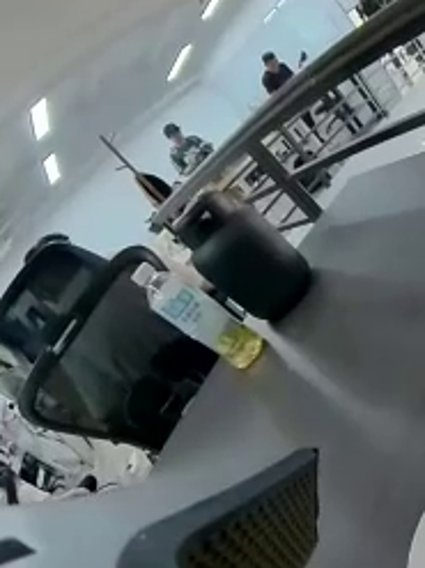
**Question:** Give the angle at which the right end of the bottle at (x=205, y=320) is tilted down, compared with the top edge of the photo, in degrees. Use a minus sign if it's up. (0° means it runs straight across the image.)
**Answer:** 36

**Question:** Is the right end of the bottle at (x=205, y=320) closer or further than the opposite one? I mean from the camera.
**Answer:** further

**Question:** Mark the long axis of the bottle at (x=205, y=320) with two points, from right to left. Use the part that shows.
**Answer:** (x=257, y=357) and (x=152, y=281)

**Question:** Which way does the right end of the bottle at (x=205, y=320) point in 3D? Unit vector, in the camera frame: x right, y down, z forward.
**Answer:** x=0.74, y=0.60, z=0.30

